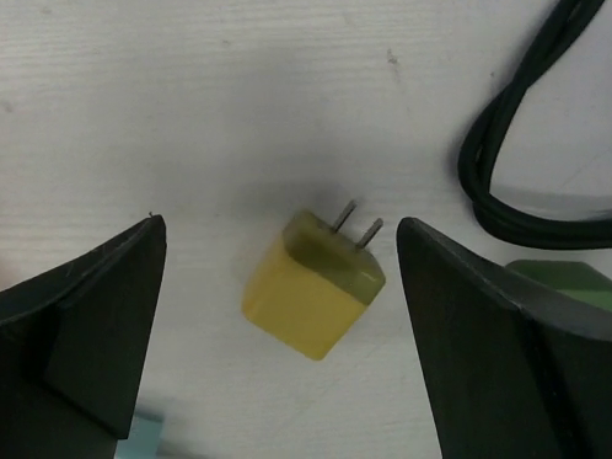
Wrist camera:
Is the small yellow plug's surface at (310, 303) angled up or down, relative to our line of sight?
Down
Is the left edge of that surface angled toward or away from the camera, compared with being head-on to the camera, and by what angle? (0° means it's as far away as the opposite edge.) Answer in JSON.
{"direction": "toward", "degrees": 4}
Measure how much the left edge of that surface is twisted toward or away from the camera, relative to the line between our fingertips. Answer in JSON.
{"direction": "toward", "degrees": 1}
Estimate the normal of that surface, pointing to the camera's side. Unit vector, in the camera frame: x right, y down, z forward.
(0.05, 0.33, -0.94)
